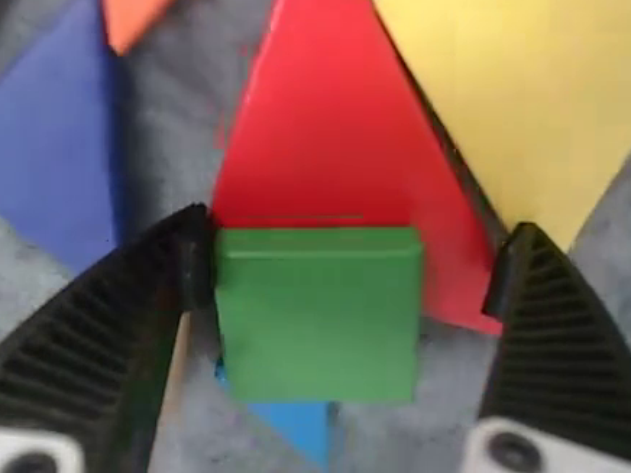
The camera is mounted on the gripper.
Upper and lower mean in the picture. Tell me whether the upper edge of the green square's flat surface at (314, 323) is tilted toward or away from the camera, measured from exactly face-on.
toward the camera
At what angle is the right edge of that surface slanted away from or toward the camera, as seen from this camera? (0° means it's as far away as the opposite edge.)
away from the camera by 1°
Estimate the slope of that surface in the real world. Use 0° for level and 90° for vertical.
3°
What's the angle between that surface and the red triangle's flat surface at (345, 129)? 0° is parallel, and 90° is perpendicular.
2°
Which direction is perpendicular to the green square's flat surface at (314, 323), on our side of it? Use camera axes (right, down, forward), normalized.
[0.02, 0.59, -0.80]
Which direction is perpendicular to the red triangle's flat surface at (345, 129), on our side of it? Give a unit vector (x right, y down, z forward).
[0.02, 0.62, -0.79]
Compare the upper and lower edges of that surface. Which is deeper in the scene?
the lower edge
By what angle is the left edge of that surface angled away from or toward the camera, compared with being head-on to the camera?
toward the camera by 5°
